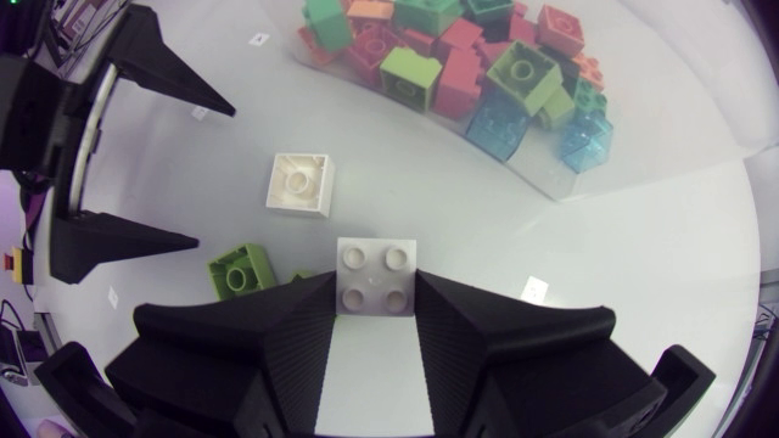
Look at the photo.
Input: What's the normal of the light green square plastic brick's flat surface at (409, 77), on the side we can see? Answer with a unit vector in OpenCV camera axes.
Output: [-0.53, 0.85, -0.03]
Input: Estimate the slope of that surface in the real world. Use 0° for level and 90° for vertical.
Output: 84°
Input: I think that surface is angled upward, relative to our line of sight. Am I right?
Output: No
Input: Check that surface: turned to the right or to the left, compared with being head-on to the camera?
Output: Left
